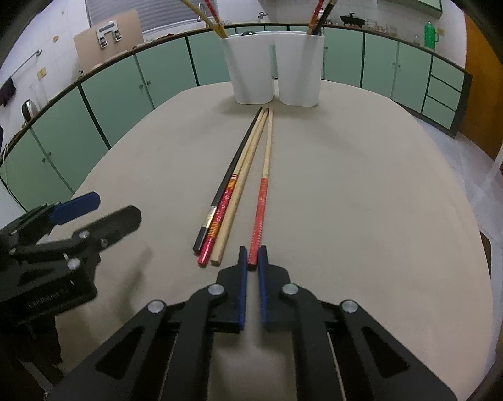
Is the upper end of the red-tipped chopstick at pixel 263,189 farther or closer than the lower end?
farther
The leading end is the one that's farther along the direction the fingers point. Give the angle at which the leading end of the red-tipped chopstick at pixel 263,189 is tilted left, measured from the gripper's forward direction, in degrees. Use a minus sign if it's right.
-9
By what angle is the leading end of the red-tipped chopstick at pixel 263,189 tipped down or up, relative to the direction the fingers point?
37 degrees up
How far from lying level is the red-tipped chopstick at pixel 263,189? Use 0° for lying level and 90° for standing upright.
1 degree
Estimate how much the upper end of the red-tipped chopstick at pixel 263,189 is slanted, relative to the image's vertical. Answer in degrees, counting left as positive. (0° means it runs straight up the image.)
-7
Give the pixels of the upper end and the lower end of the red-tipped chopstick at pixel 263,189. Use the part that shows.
272,108 and 252,270
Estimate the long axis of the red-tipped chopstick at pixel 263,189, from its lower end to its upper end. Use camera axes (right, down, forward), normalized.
(0.13, -0.76, 0.63)
